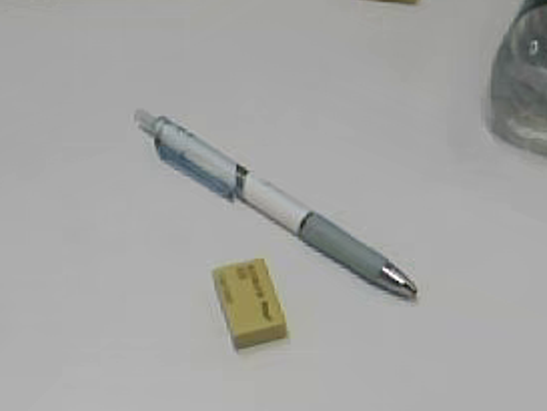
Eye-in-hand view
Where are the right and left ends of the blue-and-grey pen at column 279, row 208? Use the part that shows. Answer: column 417, row 292 and column 133, row 119
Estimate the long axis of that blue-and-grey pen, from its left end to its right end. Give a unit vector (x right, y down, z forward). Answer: (0.79, 0.47, -0.40)
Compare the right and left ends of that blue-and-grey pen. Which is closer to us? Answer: the right end
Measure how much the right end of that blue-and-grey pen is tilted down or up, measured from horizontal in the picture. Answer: down by 31°
